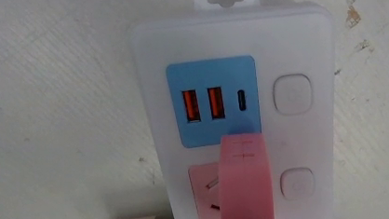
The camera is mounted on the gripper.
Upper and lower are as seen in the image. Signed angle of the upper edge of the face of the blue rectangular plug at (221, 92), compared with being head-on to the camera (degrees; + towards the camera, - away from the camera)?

13

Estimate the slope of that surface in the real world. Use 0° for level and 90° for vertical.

4 deg

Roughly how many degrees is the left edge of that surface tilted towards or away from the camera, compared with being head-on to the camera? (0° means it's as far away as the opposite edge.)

away by 1 deg

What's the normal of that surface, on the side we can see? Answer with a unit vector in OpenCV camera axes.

x=-0.08, y=0.26, z=-0.96

